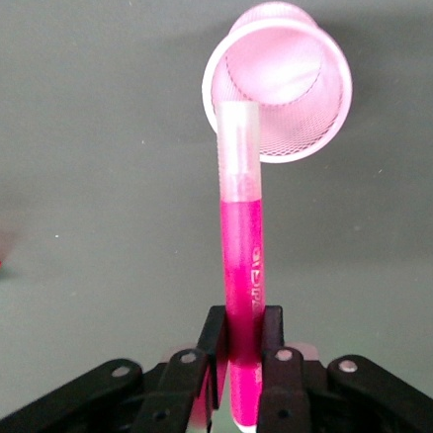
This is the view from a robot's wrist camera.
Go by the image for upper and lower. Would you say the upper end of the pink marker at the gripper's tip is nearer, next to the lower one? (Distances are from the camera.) yes
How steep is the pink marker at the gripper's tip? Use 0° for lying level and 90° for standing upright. 23 deg
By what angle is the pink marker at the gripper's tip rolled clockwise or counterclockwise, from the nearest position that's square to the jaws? 0 deg
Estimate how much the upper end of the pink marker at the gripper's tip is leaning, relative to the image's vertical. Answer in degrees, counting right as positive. -2
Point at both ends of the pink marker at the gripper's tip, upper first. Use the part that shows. 237,102 and 249,432
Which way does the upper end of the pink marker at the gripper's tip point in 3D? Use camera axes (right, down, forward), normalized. [-0.05, -0.98, -0.21]
